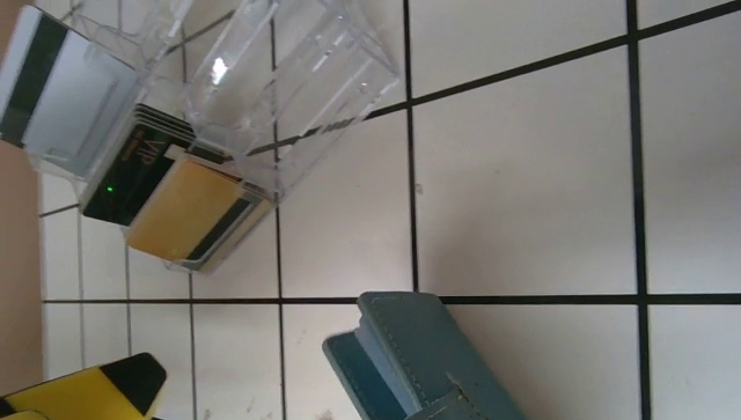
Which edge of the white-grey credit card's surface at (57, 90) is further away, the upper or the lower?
lower
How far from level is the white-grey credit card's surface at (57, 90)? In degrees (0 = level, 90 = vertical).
62°
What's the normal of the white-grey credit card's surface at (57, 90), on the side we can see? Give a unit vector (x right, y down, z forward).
[0.11, 0.66, -0.75]
